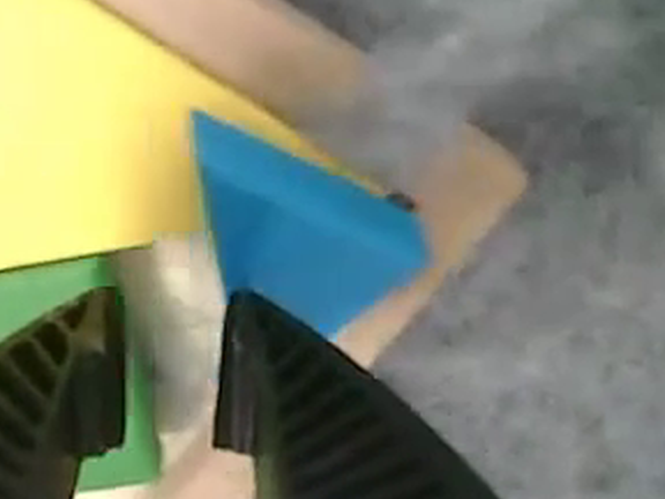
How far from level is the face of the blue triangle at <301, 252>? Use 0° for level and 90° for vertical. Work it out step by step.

Normal (right, down, forward): [-0.06, 0.72, -0.69]
Up: [0.17, 0.47, -0.87]
Result: 22 degrees.

